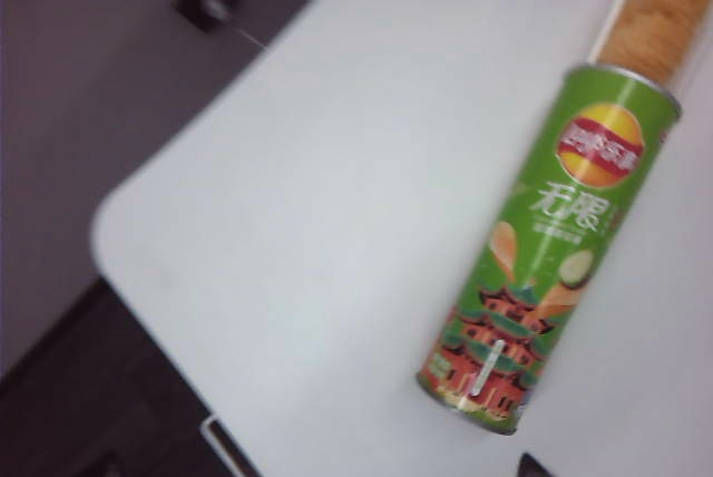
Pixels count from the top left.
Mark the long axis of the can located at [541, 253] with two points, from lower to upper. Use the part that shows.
[464, 416] and [629, 70]

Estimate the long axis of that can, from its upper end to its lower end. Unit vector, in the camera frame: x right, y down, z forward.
x=-0.39, y=0.92, z=0.06

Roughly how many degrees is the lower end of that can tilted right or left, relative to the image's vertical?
left by 26 deg

